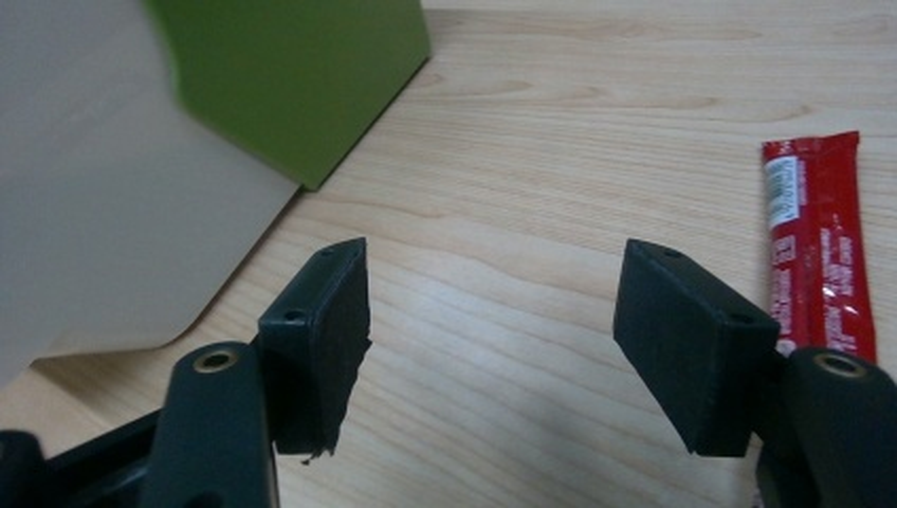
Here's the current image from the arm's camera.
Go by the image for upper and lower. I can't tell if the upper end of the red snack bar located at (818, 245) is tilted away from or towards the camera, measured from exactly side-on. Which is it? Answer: Away from the camera
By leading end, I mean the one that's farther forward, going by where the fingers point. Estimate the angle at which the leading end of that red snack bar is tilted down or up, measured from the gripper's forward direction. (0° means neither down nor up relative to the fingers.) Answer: 37° up
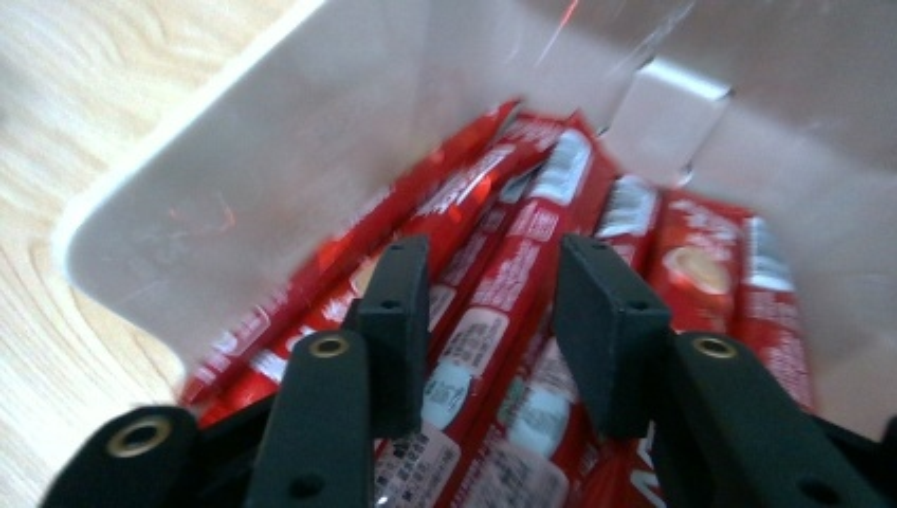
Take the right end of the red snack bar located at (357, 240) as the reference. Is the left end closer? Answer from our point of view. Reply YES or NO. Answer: YES
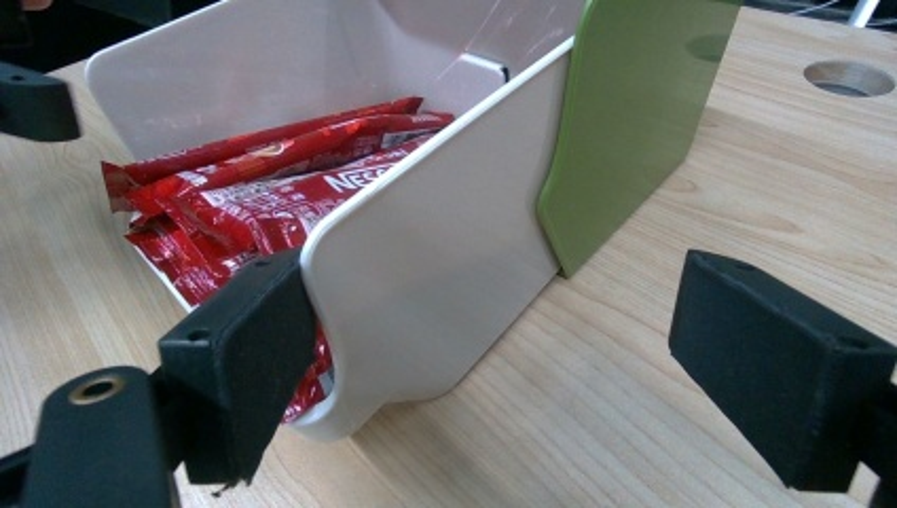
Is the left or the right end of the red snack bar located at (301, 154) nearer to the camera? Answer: The left end
